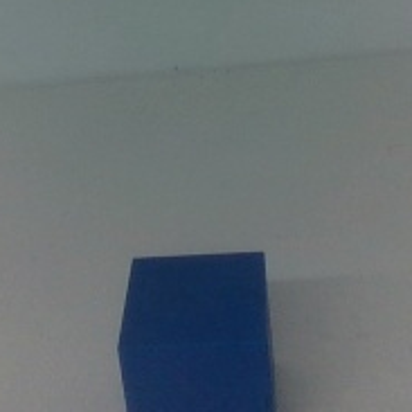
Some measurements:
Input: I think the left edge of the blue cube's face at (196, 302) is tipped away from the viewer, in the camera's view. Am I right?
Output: Yep
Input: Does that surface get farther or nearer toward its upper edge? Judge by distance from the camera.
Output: Farther
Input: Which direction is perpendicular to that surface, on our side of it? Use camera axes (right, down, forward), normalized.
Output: [-0.12, -0.82, -0.55]
